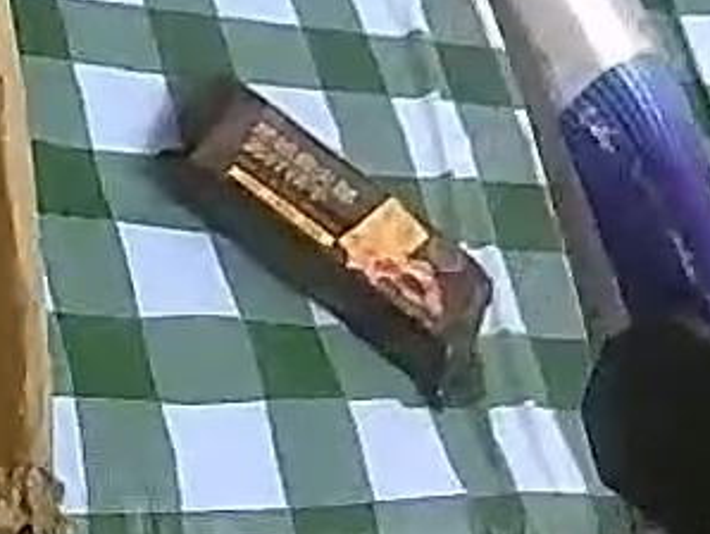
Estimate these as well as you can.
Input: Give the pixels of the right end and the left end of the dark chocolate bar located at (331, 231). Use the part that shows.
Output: (477, 352) and (181, 113)
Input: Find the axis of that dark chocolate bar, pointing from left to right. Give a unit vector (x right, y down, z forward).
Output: (0.79, 0.60, 0.11)
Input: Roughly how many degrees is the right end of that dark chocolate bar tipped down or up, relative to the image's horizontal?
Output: 39° down
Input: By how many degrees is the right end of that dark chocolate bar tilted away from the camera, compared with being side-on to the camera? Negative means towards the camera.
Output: 5
